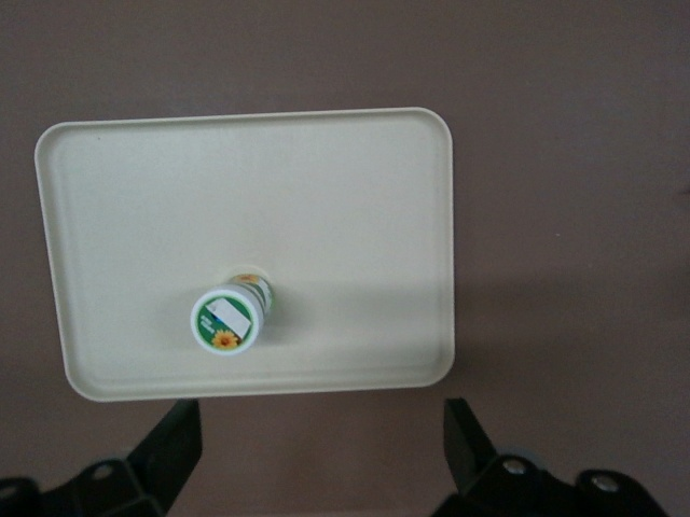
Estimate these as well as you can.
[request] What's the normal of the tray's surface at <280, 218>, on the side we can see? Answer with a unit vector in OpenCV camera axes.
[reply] [0.01, 0.14, -0.99]
